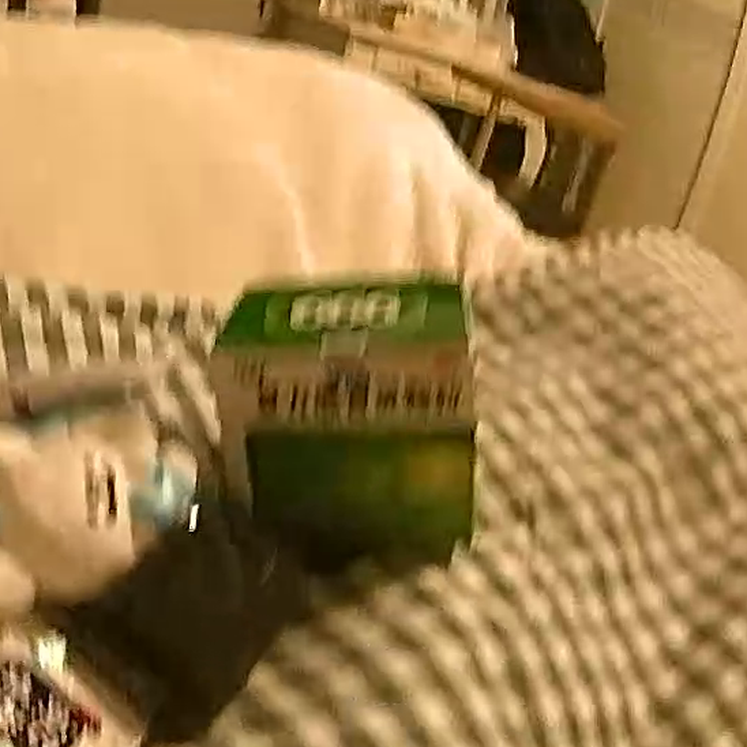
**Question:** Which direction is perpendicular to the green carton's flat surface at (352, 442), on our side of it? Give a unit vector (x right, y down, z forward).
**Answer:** [-0.04, 0.34, -0.94]

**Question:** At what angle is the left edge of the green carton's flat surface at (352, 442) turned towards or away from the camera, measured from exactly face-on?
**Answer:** 4 degrees away.

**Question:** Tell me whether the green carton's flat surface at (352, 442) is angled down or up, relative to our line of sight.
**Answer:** Down.

